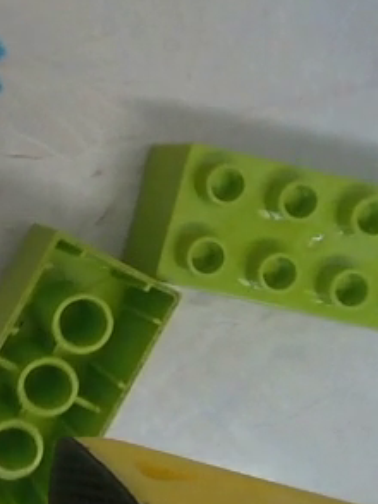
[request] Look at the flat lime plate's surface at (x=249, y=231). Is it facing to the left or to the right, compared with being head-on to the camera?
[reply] right
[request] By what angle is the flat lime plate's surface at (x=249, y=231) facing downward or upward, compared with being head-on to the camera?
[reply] down by 6 degrees
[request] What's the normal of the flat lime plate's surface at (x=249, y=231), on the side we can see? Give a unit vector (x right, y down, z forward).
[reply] [0.44, 0.11, -0.89]
